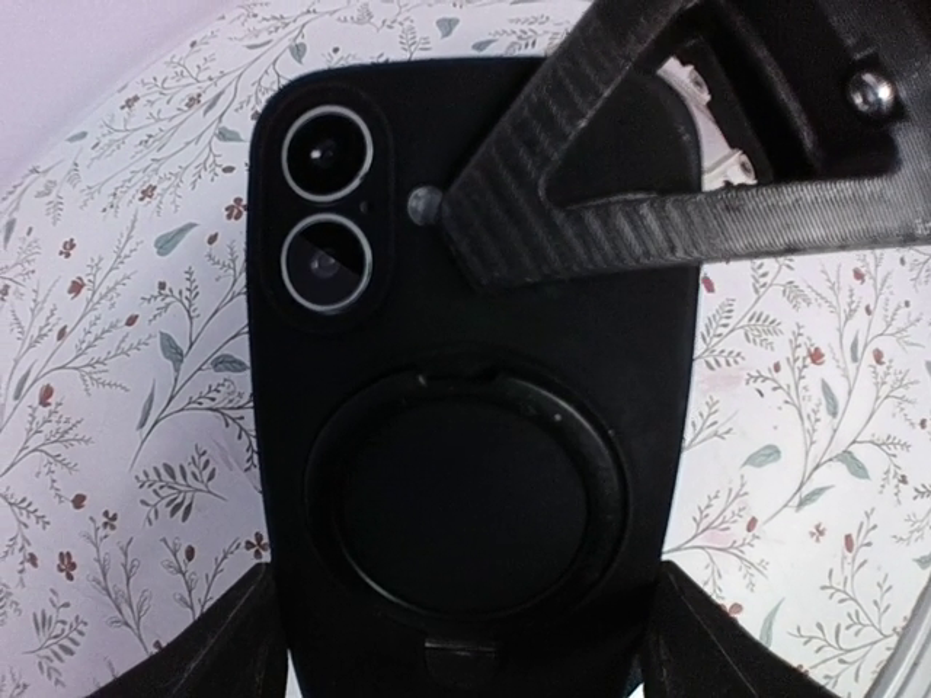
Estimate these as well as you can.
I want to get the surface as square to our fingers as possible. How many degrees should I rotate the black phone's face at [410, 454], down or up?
Turn it 17 degrees down
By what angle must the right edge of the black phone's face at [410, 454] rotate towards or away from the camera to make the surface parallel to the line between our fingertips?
Turn it 3 degrees away from the camera
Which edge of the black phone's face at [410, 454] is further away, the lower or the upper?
Lower
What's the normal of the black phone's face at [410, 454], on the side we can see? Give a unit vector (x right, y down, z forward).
x=-0.06, y=0.16, z=-0.99
